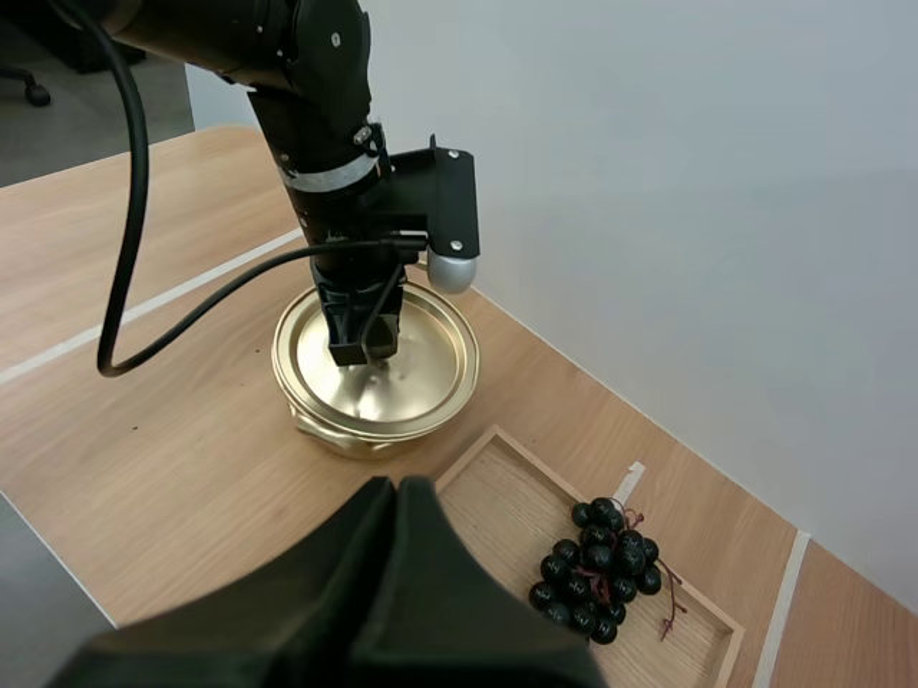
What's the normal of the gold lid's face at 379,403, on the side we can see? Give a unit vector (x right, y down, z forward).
[0.23, -0.64, -0.73]

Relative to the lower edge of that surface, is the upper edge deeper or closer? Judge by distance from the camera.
Deeper

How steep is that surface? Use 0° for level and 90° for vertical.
0°

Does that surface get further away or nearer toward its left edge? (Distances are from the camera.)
Nearer

